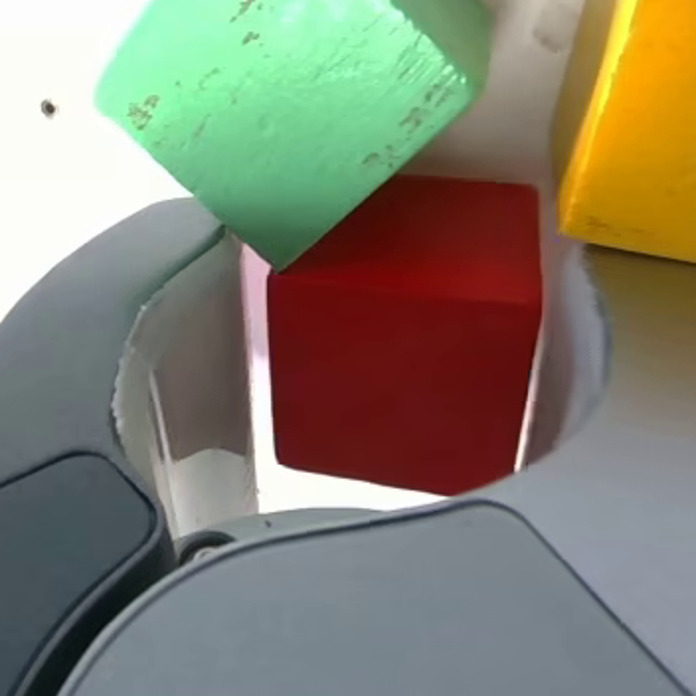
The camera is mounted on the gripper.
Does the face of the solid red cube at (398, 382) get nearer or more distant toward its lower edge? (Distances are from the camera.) more distant
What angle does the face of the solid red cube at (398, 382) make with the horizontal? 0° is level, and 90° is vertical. 3 deg
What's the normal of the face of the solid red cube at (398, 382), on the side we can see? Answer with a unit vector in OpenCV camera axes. x=-0.17, y=0.54, z=-0.82
